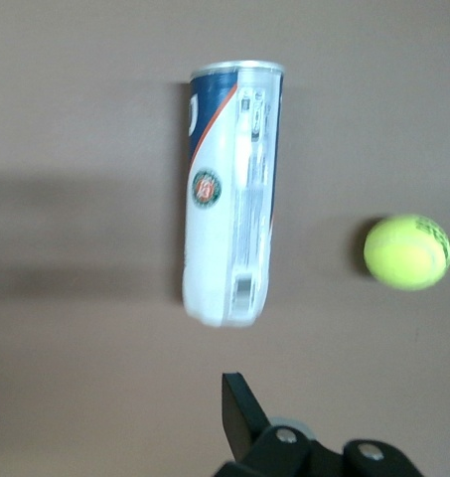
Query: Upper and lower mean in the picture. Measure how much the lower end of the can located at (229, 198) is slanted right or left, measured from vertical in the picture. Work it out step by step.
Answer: Ends: lower (221, 326); upper (237, 61)
Result: 4 degrees left
